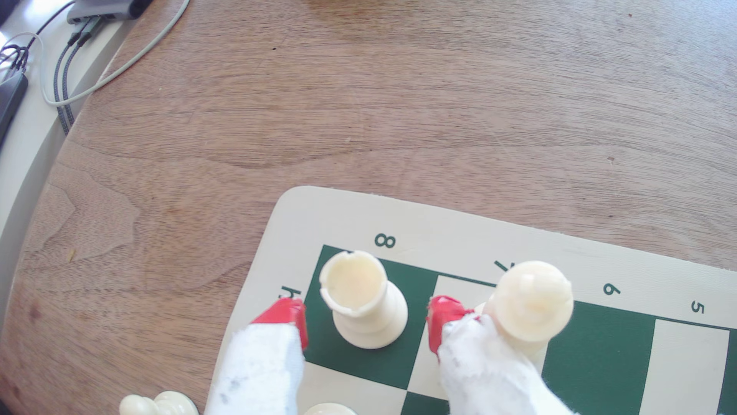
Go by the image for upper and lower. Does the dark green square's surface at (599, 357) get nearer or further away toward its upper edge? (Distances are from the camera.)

Further away

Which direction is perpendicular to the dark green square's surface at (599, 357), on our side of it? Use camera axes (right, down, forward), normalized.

[-0.13, -0.44, -0.89]

